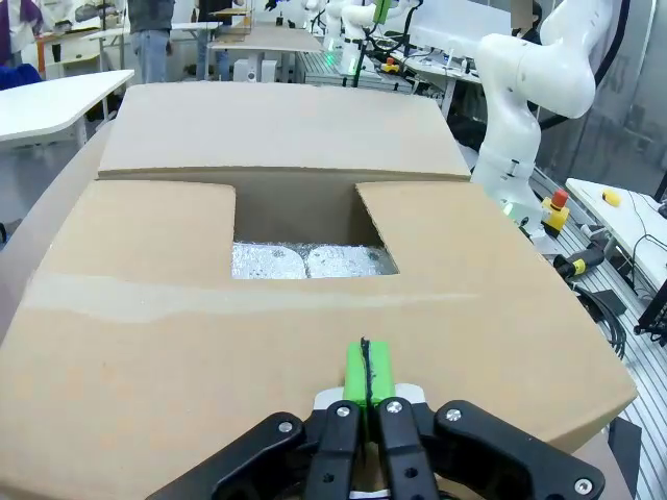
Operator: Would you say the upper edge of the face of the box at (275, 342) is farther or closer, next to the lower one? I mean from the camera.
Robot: farther
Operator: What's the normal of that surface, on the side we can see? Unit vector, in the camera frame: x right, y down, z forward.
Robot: [0.13, -0.78, -0.62]
